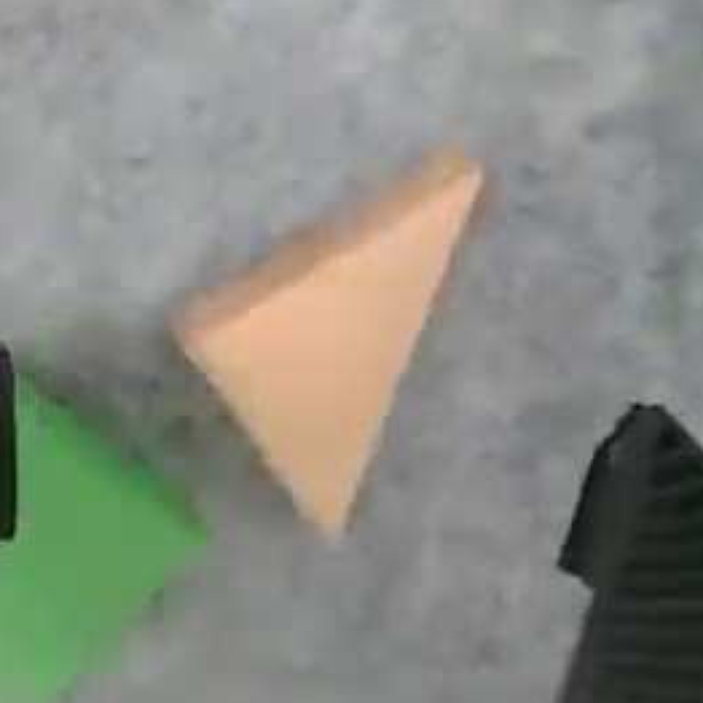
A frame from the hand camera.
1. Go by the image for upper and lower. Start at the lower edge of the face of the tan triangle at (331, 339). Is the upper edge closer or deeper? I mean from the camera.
Closer
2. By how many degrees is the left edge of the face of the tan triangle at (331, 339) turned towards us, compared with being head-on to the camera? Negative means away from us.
23
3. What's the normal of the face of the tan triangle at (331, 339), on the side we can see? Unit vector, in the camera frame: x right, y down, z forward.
x=0.35, y=0.52, z=-0.78
